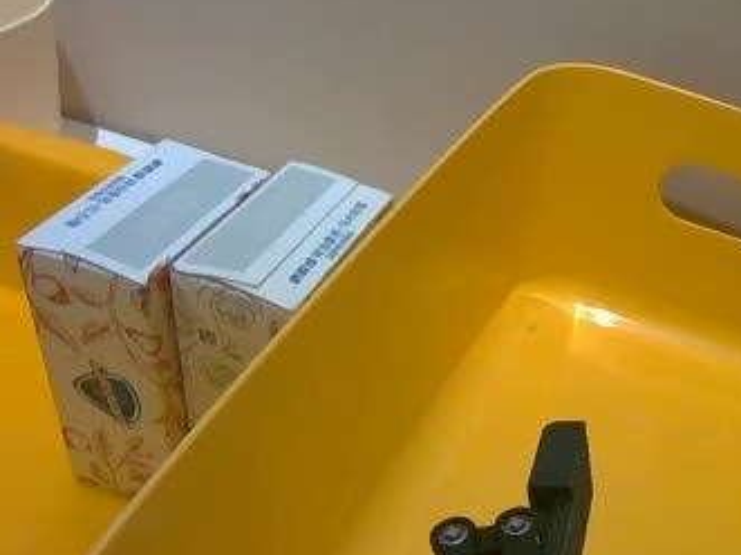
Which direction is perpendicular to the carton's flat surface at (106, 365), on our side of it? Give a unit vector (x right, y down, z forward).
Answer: (-0.43, 0.57, -0.70)
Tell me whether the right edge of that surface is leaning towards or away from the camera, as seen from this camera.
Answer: Towards.
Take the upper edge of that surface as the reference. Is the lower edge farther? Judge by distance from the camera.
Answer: Yes.
